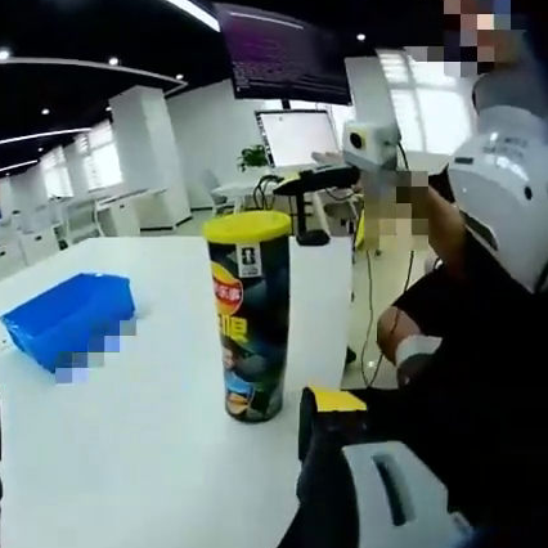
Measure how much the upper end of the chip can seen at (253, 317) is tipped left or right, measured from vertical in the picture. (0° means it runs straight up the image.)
2 degrees left
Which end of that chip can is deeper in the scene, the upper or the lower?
Lower
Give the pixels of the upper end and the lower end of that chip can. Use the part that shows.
(245, 211) and (251, 422)
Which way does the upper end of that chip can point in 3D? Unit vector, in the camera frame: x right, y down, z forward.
x=-0.03, y=-0.91, z=-0.41
